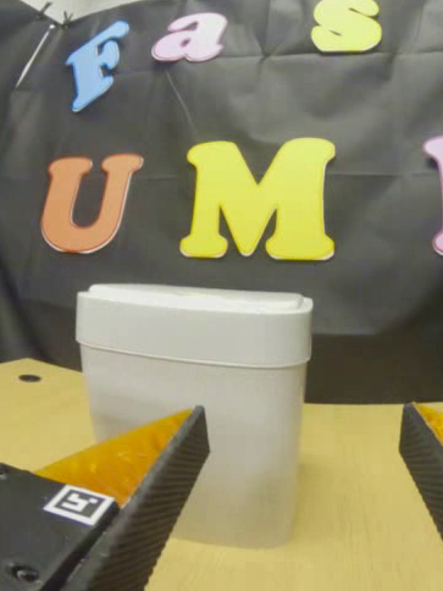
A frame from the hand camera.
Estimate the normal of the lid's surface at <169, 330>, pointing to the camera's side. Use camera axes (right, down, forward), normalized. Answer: [-0.24, 0.10, -0.97]
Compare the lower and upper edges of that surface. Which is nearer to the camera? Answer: the upper edge
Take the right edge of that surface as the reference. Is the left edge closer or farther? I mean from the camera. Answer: farther
